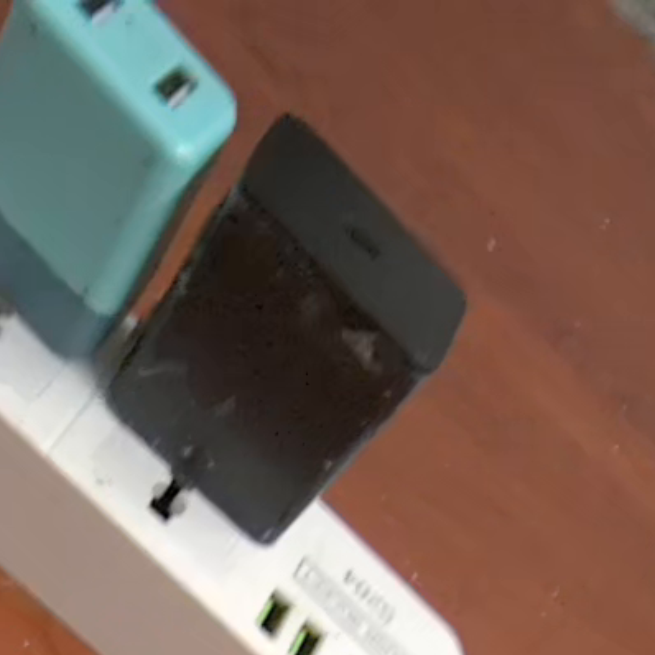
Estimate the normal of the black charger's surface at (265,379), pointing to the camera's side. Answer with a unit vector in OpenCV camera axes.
[-0.20, 0.35, -0.92]
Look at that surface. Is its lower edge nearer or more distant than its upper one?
More distant
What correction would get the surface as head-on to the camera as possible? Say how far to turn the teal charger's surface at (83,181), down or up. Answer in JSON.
{"turn": "up", "degrees": 15}
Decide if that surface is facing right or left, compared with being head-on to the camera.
Left
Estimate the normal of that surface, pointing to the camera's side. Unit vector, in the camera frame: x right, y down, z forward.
[-0.24, 0.30, -0.92]
